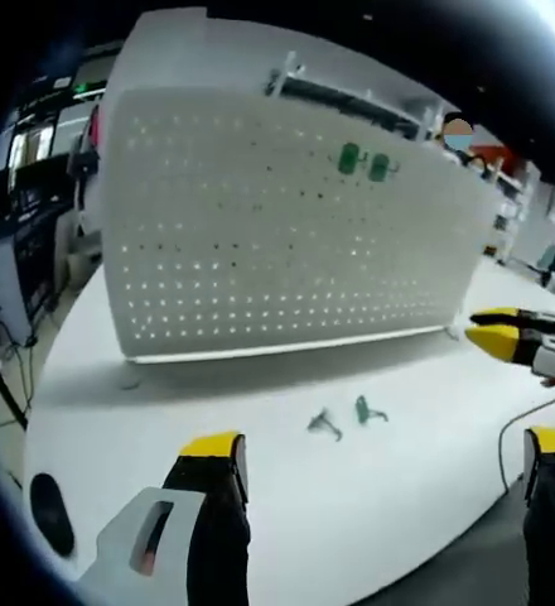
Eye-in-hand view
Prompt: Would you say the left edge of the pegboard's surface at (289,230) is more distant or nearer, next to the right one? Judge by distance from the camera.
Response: nearer

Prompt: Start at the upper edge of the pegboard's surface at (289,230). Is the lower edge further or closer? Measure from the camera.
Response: further

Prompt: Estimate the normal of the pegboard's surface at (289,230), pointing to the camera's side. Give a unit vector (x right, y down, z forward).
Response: (0.24, 0.50, -0.83)

